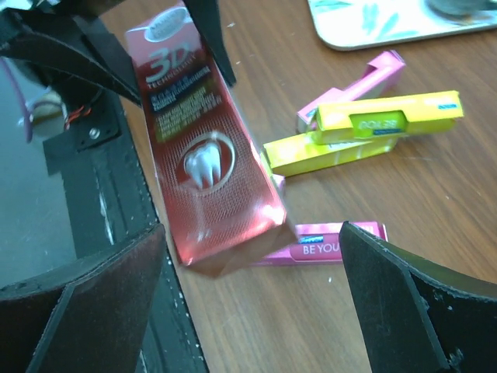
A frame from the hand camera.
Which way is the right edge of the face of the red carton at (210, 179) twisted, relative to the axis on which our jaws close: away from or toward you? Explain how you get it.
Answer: Normal (right, down, forward): (-0.36, -0.39, -0.85)
Line between the fingertips: (1.00, 0.00, -0.02)
Result: Toward.
